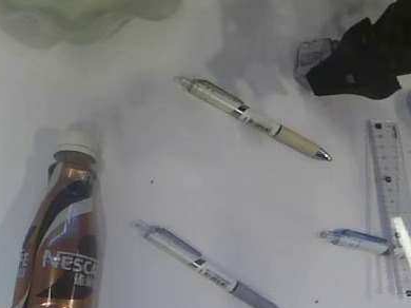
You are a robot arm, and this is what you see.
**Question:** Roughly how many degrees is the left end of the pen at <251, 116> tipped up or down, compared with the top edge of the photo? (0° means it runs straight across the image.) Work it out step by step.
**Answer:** Ends: left <176, 74>; right <330, 161>
Result: Up by 29 deg.

